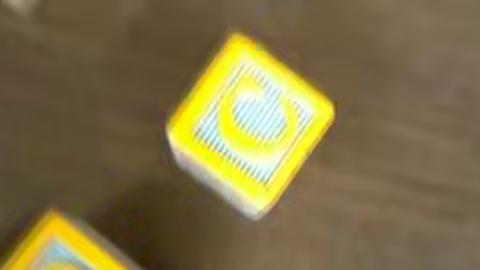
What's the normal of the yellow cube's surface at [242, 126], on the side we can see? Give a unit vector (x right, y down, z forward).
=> (0.05, -0.22, -0.97)
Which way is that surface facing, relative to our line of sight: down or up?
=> Up.
